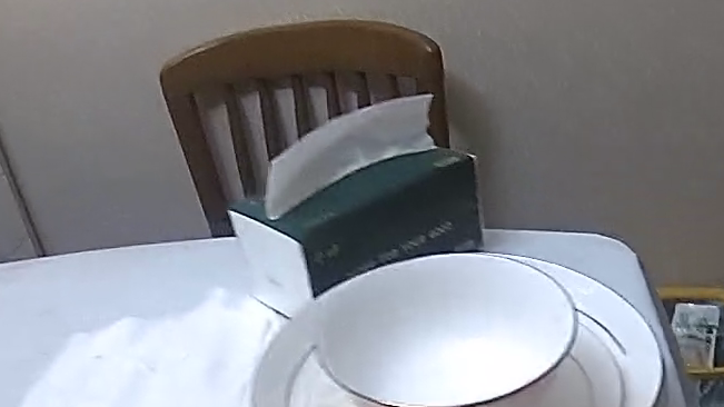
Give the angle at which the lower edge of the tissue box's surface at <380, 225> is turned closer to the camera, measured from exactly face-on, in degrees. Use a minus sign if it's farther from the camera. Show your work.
Normal (right, down, forward): [0.59, 0.14, -0.80]
Result: -12
